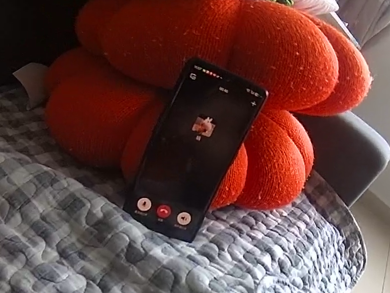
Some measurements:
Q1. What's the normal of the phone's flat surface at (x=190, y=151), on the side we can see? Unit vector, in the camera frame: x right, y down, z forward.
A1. [0.04, 0.21, -0.98]

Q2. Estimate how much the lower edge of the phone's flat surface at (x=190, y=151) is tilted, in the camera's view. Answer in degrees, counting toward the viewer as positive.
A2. -13

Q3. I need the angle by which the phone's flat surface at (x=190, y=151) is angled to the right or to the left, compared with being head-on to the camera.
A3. 2 degrees right

